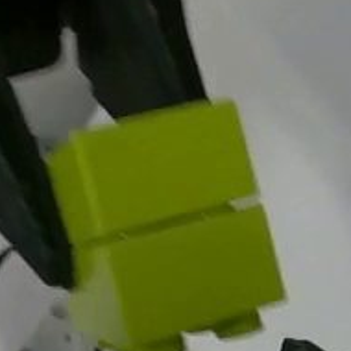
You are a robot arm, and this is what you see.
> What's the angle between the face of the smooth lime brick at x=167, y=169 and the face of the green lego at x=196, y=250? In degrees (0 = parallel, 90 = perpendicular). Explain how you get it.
Normal (right, down, forward): (0.30, -0.11, -0.95)
Other normal: (0.27, -0.10, -0.96)
Result: 2°.
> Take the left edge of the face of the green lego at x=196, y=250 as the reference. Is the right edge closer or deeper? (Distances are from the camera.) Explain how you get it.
Normal (right, down, forward): (0.27, -0.10, -0.96)
Result: Deeper.
